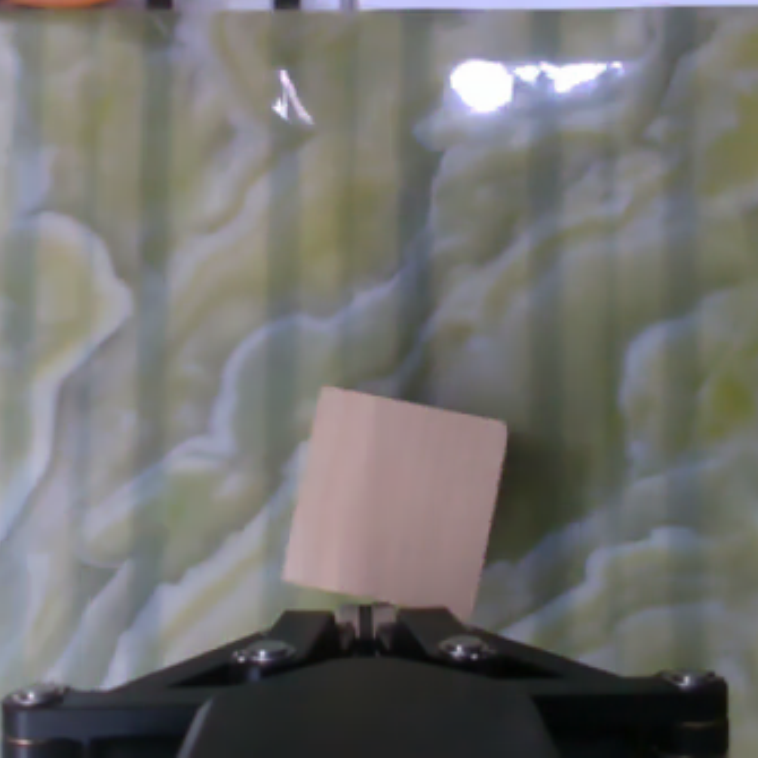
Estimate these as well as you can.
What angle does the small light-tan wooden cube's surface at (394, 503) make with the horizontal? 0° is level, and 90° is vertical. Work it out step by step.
Normal (right, down, forward): [-0.18, -0.09, -0.98]
Up: [-0.03, -0.04, -1.00]
Result: 9 degrees
